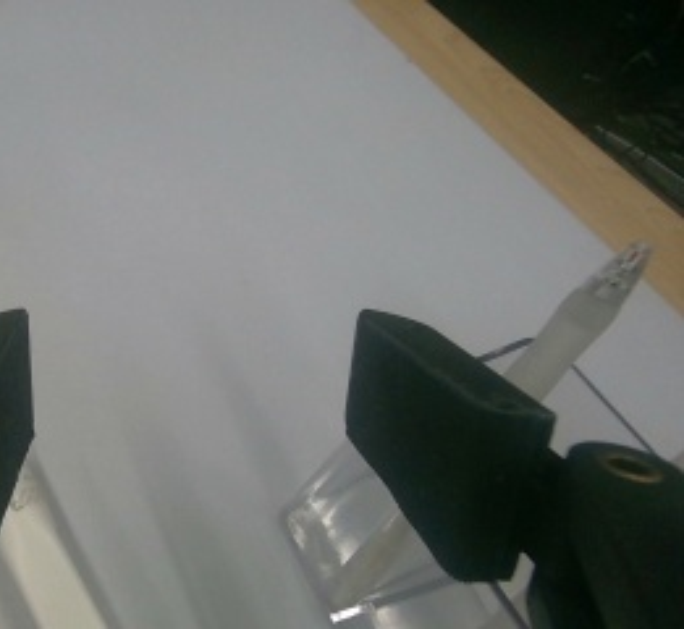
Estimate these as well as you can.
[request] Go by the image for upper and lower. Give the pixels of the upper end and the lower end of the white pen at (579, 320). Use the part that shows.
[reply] (648, 244) and (519, 388)
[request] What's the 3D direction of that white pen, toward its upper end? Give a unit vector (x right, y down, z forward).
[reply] (0.51, -0.82, -0.26)
